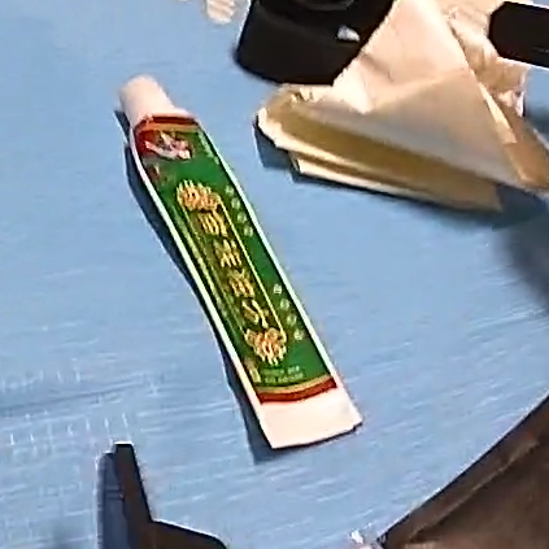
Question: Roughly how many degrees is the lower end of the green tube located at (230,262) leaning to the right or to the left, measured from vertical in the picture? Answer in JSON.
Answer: {"direction": "right", "degrees": 27}

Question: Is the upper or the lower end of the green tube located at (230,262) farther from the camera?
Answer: Upper

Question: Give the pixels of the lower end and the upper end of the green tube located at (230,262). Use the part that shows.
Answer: (319,449) and (133,79)

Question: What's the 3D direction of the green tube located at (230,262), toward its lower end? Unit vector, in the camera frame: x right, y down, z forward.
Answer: x=0.43, y=0.82, z=-0.38

